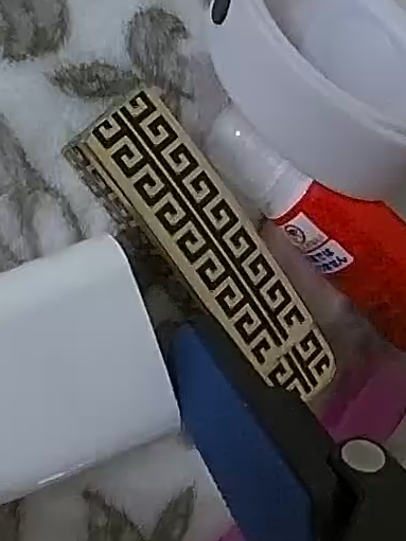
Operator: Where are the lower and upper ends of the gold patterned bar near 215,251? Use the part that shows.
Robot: 317,396 and 106,110
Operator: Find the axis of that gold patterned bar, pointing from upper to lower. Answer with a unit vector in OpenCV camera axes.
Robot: (0.59, 0.76, 0.26)
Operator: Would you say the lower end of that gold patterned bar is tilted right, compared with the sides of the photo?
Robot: Yes
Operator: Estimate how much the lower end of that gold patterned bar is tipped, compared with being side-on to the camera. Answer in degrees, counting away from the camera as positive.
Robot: 16
